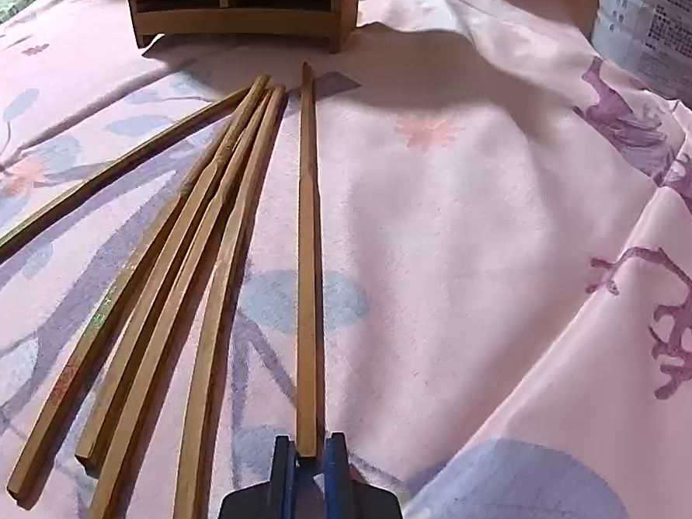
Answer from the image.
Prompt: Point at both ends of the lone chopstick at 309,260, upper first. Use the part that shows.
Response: 307,63 and 311,459

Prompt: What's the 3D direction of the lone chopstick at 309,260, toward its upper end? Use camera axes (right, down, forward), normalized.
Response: (-0.05, -0.76, 0.64)

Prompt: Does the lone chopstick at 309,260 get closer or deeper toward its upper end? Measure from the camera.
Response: deeper

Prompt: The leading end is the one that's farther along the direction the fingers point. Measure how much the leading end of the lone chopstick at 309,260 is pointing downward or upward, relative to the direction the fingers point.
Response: up by 43°

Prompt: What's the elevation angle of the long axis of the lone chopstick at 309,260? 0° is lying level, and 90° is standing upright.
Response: 0°

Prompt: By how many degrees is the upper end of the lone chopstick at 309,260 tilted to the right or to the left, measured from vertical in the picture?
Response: 0°

